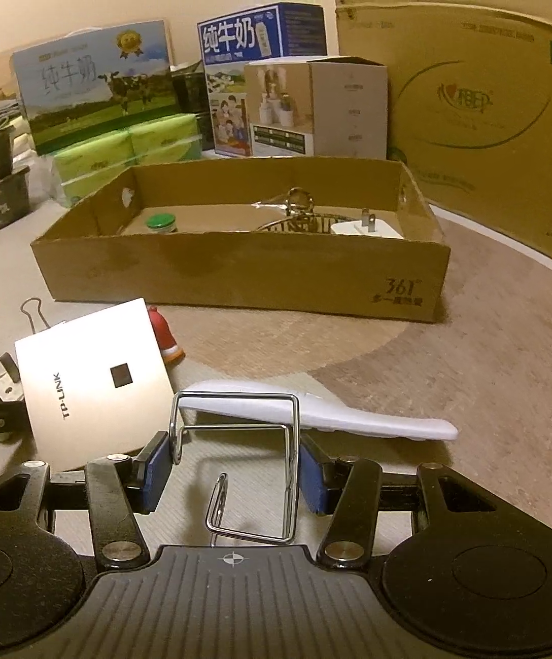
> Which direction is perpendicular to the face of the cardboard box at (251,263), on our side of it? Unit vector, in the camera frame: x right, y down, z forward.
[-0.14, 0.66, -0.74]
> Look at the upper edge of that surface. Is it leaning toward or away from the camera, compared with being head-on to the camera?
toward
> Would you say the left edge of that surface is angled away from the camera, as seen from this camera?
yes
